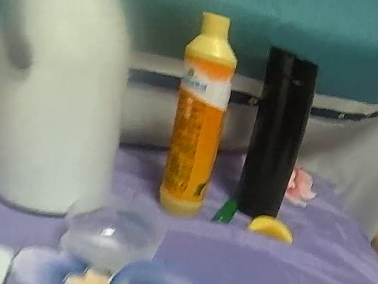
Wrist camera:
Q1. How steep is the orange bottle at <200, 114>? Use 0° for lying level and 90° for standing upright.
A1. 87°

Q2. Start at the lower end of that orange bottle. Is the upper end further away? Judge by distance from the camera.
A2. no

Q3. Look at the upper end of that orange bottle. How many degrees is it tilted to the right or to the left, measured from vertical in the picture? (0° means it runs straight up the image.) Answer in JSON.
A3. {"direction": "right", "degrees": 11}

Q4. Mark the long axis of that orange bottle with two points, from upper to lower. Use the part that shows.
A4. <215, 14> and <177, 215>

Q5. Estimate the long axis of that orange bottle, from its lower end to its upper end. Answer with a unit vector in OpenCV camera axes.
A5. x=0.24, y=-0.94, z=-0.25

